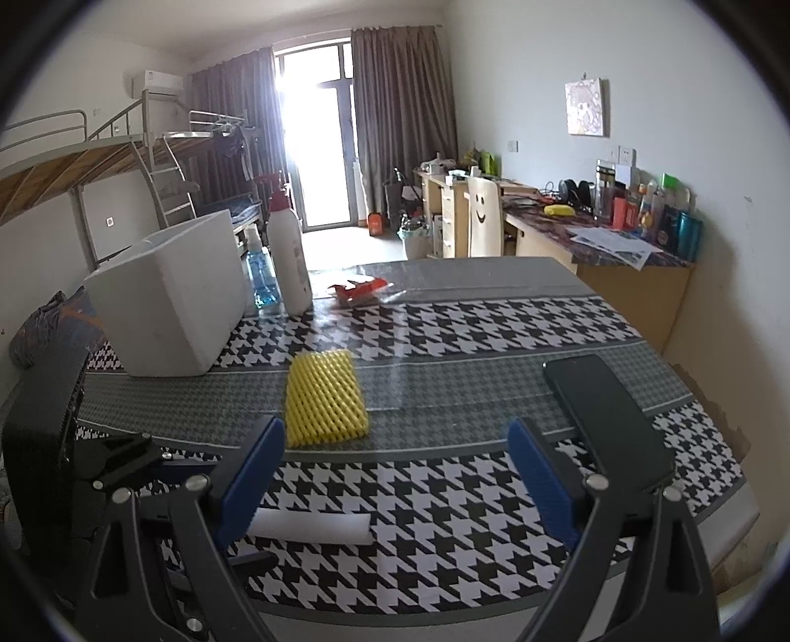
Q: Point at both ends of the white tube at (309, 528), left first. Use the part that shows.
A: (247, 519) and (373, 532)
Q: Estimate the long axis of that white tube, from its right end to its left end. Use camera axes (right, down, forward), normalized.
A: (-1.00, 0.06, 0.03)
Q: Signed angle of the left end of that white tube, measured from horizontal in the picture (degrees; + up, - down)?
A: 6
